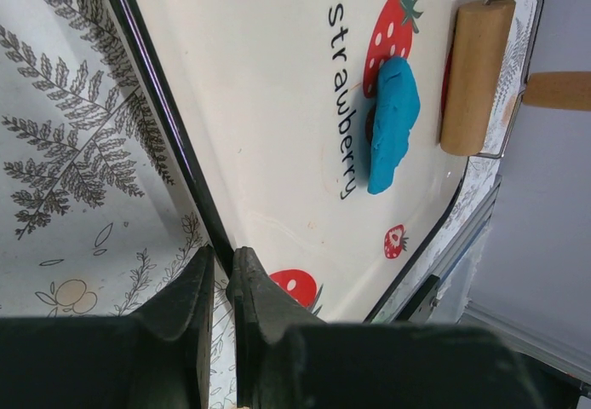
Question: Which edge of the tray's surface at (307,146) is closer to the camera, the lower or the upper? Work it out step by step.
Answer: Normal (right, down, forward): x=0.77, y=0.32, z=-0.55
Result: The upper edge.

